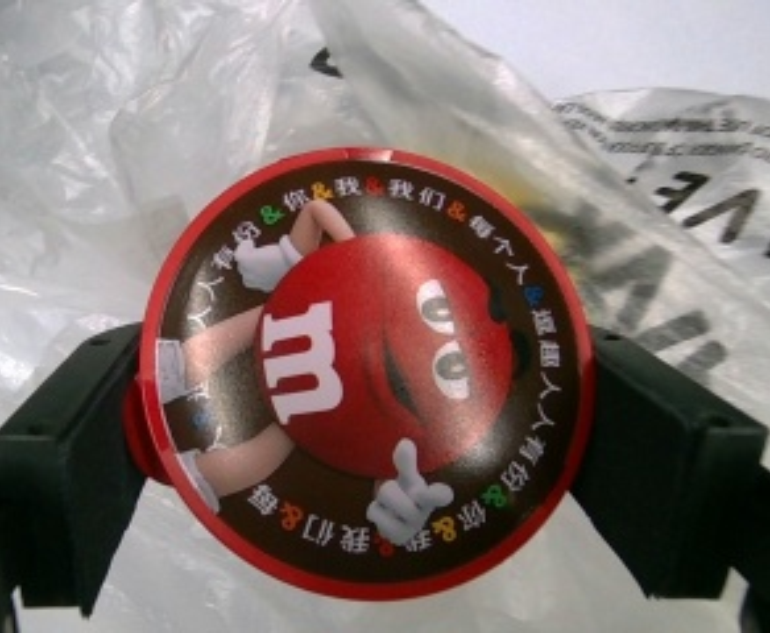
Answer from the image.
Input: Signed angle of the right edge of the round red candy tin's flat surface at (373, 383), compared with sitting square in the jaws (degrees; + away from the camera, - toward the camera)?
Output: 1
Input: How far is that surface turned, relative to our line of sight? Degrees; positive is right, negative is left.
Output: 9
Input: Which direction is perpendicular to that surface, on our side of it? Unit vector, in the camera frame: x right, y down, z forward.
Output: [0.17, -0.15, -0.97]
